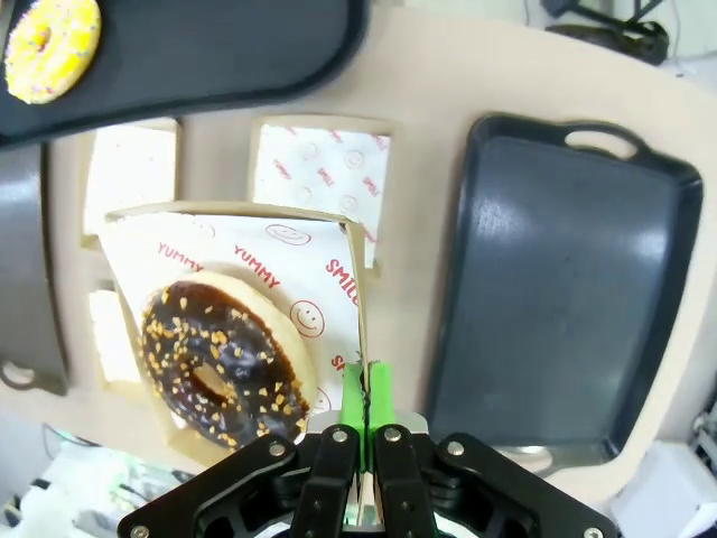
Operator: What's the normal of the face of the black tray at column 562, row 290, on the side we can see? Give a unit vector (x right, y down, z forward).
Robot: (-0.06, 0.27, -0.96)
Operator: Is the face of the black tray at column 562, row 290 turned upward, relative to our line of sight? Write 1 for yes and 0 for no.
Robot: 0
